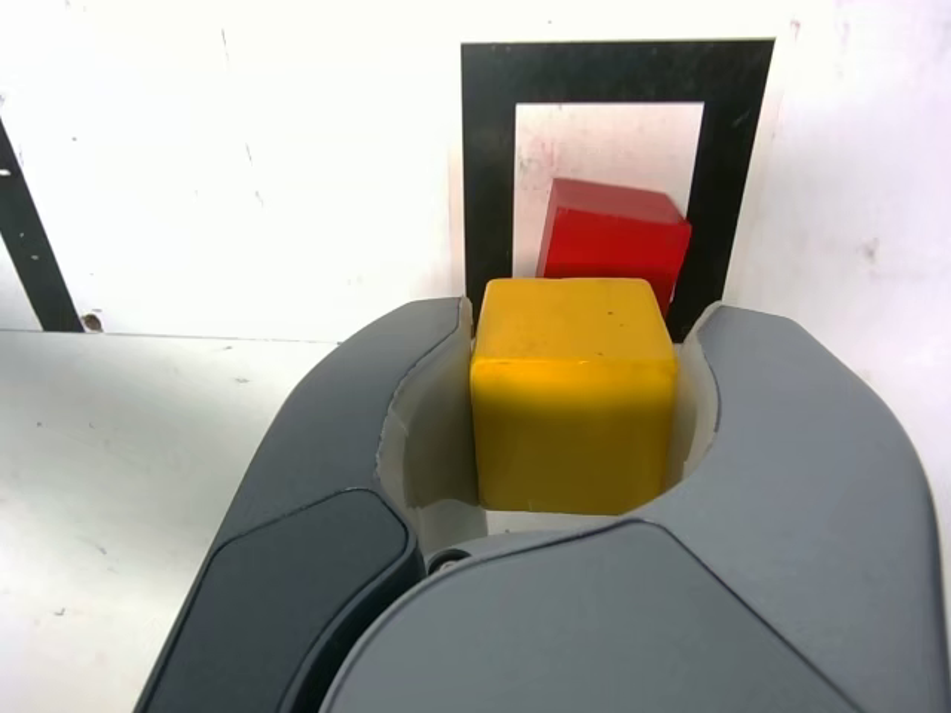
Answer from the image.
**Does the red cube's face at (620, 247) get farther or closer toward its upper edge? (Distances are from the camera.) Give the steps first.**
Normal (right, down, forward): (-0.07, 0.44, -0.89)
Result: Closer

